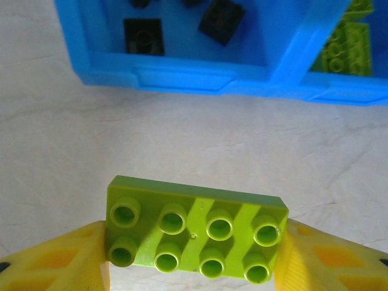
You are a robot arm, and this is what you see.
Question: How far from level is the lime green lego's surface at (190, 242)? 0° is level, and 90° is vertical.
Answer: 18 degrees.

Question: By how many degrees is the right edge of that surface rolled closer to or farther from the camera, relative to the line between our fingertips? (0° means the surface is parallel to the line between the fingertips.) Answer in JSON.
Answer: {"direction": "none", "degrees": 0}

